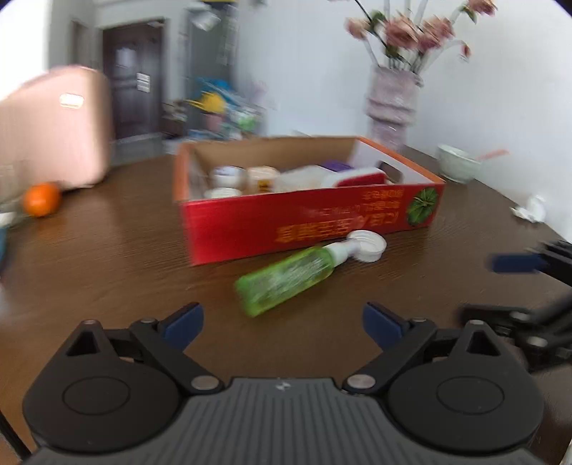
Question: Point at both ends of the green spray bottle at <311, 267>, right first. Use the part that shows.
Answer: <381, 233> and <240, 300>

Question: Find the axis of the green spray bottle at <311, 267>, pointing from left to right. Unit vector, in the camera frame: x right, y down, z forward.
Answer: x=0.79, y=-0.28, z=0.55

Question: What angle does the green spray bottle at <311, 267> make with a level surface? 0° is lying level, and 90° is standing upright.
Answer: 2 deg.

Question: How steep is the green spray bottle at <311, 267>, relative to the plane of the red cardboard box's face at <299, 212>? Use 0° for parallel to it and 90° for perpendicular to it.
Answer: 18 deg.

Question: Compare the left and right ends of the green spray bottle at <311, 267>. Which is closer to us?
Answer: The left end.

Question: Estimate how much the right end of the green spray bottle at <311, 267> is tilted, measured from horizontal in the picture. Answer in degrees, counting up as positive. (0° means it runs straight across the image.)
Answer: 26

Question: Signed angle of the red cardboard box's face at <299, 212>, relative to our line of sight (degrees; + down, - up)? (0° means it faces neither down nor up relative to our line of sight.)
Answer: 32

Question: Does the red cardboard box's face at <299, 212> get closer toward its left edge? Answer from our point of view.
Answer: Yes.

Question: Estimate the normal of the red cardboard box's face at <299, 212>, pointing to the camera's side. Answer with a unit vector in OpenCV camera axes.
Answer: x=0.33, y=0.55, z=-0.77

